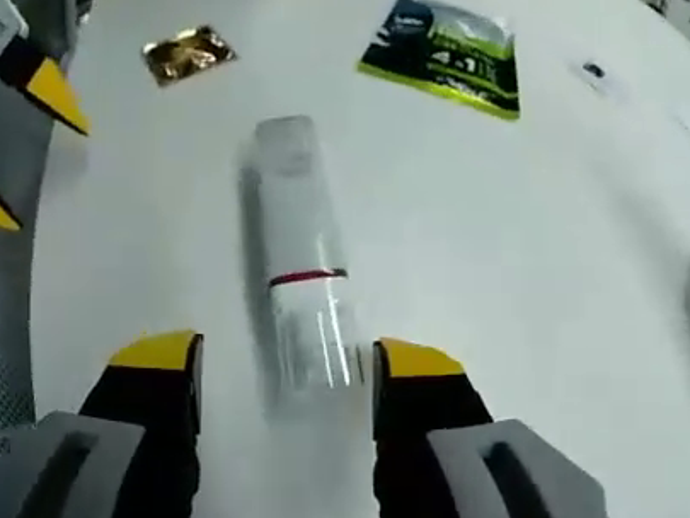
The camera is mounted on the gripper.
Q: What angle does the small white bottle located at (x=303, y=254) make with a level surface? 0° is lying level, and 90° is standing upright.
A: 2 degrees
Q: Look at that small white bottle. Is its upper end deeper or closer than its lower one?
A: Deeper
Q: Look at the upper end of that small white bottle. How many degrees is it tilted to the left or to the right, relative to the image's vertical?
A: To the left by 8 degrees
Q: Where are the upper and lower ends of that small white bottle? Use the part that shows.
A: (x=283, y=117) and (x=321, y=391)
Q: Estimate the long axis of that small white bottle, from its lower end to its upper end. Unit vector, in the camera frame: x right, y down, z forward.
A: (-0.18, -0.91, 0.38)
